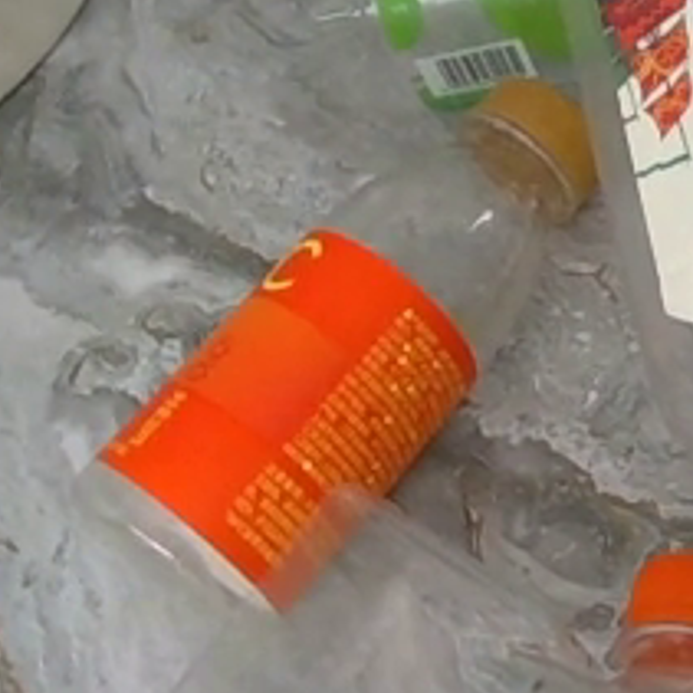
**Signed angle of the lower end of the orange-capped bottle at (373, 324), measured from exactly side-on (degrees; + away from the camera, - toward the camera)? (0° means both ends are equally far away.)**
-26

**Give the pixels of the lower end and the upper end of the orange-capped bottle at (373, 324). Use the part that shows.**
(150, 557) and (579, 110)

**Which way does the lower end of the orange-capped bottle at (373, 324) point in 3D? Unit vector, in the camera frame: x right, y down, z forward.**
x=-0.63, y=0.66, z=-0.40

